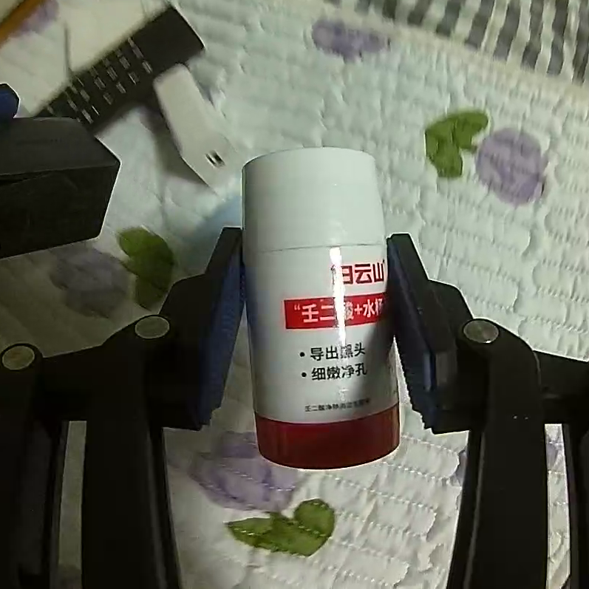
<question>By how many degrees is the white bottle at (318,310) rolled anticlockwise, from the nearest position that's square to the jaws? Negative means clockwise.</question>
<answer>5</answer>
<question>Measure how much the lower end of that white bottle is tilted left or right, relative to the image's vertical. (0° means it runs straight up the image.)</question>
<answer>Right by 4°.</answer>
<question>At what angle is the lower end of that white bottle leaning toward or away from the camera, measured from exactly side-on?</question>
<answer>Toward the camera by 1°.</answer>
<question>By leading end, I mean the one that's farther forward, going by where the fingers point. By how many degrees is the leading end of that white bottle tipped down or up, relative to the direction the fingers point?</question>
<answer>Up by 51°.</answer>
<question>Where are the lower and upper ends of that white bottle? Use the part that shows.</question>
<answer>(330,469) and (306,147)</answer>
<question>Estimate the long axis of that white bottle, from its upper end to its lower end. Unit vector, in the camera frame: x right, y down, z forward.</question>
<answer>(0.06, 1.00, -0.05)</answer>
